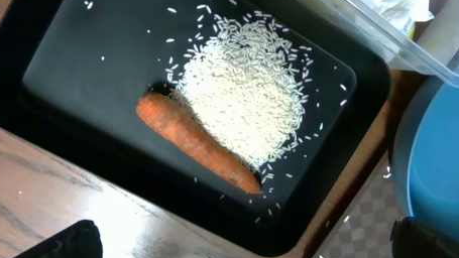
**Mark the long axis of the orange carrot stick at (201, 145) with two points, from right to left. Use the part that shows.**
(260, 192) and (140, 98)

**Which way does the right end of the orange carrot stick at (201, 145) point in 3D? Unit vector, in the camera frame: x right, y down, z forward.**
(0.73, 0.61, 0.31)

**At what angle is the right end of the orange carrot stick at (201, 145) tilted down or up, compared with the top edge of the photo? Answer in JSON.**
{"direction": "down", "degrees": 38}

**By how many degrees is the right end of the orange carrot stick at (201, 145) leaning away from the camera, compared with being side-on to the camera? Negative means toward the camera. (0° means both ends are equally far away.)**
17

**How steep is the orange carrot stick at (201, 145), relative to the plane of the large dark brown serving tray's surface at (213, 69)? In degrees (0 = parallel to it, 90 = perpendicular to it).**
9°

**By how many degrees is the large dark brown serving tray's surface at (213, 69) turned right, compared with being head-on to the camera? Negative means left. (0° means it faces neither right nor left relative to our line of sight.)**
1

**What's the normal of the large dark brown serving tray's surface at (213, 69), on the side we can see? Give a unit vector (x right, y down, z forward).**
(0.06, 0.16, -0.98)

